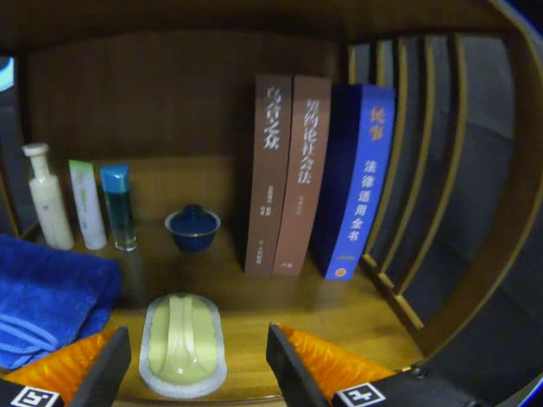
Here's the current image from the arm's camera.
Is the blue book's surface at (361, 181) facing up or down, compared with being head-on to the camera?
down
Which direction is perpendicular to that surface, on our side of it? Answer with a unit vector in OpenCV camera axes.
x=0.06, y=0.40, z=-0.92
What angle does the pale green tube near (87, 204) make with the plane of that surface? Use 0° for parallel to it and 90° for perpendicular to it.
2 deg
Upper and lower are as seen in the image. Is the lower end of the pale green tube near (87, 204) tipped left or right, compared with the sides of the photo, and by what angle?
right by 12 deg
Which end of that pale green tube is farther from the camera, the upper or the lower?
lower
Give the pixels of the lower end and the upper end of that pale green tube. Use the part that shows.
(98, 250) and (79, 158)
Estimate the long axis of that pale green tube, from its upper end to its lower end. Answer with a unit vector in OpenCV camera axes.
x=-0.07, y=0.93, z=0.35
